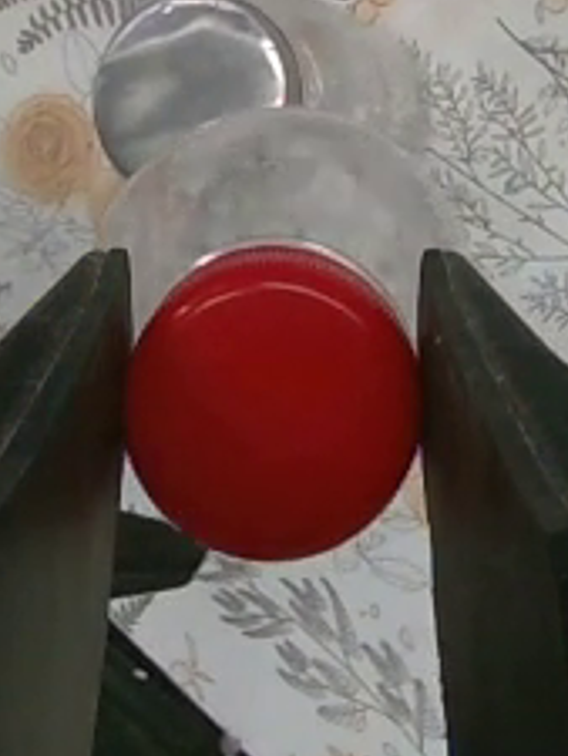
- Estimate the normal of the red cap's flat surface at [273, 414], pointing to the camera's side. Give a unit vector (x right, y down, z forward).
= [0.03, 0.19, -0.98]
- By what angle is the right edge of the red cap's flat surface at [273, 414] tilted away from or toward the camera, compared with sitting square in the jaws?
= Away by 2 deg
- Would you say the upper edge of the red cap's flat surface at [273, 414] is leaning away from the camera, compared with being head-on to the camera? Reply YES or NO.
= NO
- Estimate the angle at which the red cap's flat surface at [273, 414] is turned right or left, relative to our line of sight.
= Right by 1 deg
